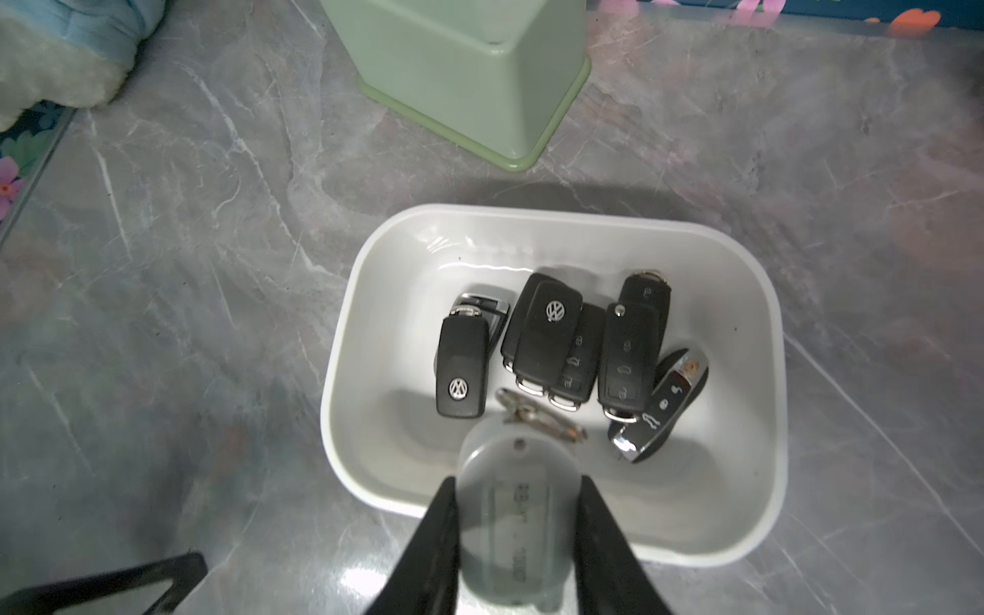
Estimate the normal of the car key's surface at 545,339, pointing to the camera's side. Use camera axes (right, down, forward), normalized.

[0.00, -0.16, -0.99]

